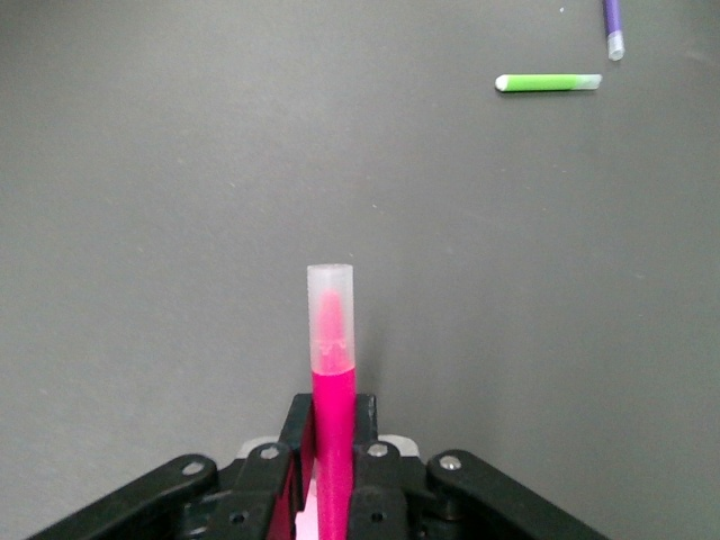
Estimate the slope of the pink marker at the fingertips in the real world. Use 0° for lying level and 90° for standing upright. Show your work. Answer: Ends: upper (330, 265); lower (337, 539)
Axis, lower to upper (right, down, forward): [-0.02, -1.00, -0.03]
Up: [0.22, -0.40, -0.89]
Result: 25°.
